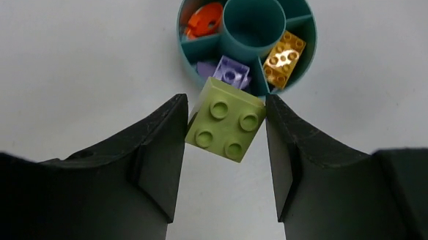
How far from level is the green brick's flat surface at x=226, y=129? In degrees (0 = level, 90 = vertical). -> 25°
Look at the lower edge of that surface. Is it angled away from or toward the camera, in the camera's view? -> away
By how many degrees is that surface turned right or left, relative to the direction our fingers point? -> right by 6°
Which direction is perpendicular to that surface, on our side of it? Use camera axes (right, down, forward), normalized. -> (0.00, 0.35, -0.94)
